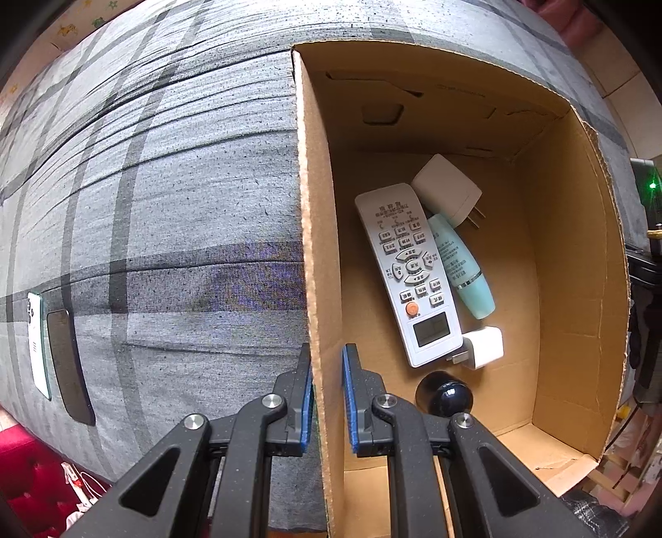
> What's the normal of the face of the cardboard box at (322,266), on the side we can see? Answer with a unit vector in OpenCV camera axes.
[0.97, -0.10, -0.24]
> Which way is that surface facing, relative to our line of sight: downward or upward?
Up.
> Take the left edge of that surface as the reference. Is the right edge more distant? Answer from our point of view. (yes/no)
Yes.
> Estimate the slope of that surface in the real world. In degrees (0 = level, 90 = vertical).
75°.
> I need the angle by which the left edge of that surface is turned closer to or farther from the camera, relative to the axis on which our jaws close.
73° closer.
